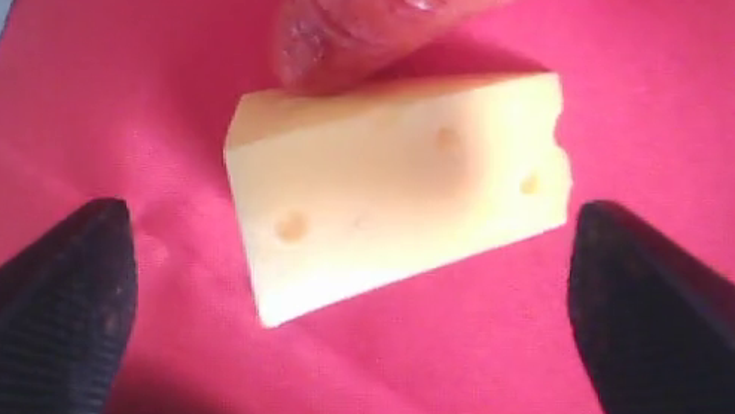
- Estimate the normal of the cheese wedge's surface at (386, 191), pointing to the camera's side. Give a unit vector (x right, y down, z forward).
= x=0.40, y=0.20, z=-0.89
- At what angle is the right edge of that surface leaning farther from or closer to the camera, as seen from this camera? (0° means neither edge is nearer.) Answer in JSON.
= {"direction": "farther", "degrees": 26}
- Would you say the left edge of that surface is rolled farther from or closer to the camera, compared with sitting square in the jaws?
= Closer
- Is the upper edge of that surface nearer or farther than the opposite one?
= Nearer
